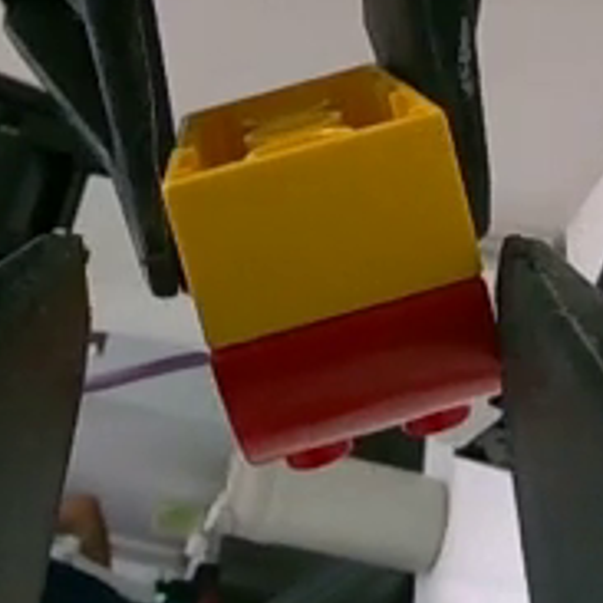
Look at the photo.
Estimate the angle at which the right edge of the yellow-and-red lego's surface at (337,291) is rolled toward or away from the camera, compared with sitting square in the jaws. 5° away
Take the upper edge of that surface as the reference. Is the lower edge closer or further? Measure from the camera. Further
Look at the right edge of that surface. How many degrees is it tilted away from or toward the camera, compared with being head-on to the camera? 5° away
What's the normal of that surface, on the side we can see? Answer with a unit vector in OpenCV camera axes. (0.05, 0.25, -0.97)
